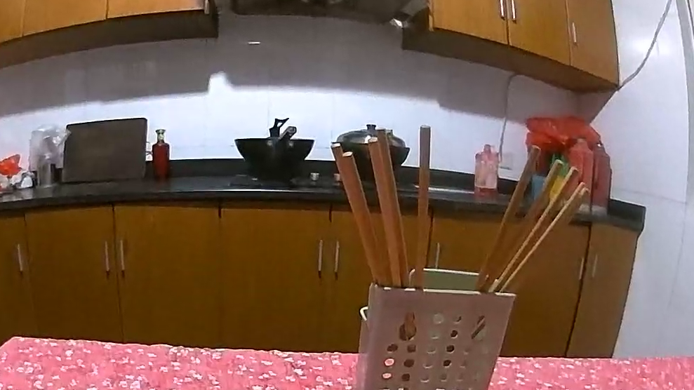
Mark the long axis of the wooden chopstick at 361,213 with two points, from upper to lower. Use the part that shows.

339,142 and 381,285

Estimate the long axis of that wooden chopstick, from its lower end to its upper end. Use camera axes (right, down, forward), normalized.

[-0.27, -0.89, -0.37]

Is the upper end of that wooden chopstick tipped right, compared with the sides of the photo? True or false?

False

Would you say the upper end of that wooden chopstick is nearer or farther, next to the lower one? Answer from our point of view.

Nearer

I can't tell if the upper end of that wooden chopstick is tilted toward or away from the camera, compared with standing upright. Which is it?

Toward

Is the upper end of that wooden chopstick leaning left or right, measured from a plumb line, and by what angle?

Left by 20°

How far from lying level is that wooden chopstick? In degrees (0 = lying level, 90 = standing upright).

63°

